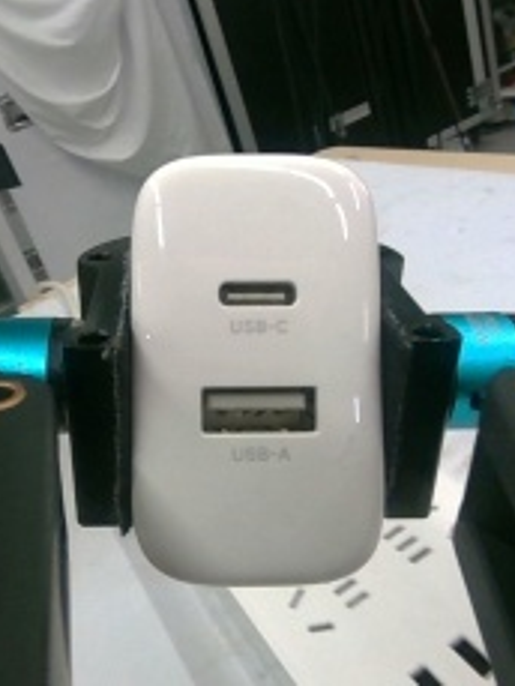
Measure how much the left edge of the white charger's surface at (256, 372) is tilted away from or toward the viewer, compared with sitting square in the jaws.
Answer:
away from the viewer by 2°
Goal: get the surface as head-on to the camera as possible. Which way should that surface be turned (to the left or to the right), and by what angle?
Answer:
turn it to the left by 5°
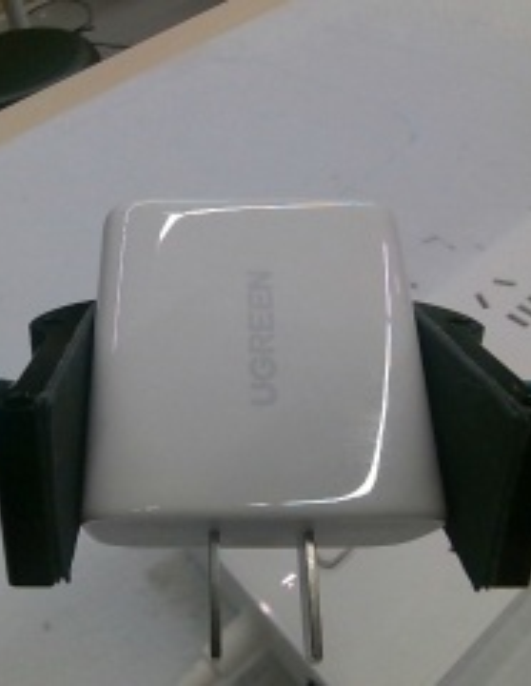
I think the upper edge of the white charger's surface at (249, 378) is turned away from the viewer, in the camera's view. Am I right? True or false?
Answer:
true
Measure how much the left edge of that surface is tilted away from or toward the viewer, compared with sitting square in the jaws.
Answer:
away from the viewer by 2°
